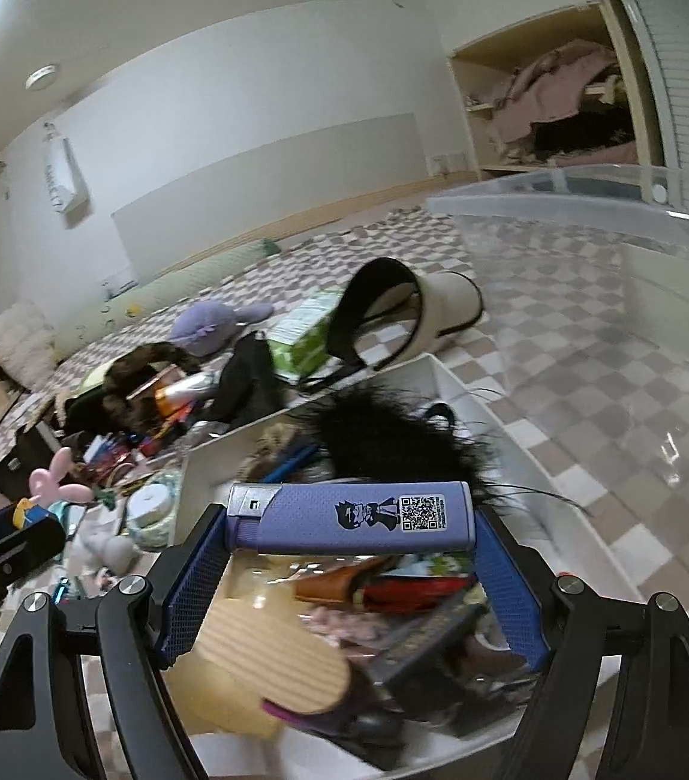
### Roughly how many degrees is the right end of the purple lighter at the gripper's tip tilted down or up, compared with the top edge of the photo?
up by 1 degree

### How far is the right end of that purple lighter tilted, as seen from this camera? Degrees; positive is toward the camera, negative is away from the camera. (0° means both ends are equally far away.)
3

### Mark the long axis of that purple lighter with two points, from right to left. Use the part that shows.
(474, 515) and (226, 518)

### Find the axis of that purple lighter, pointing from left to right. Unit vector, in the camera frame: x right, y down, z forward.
(1.00, -0.03, -0.06)

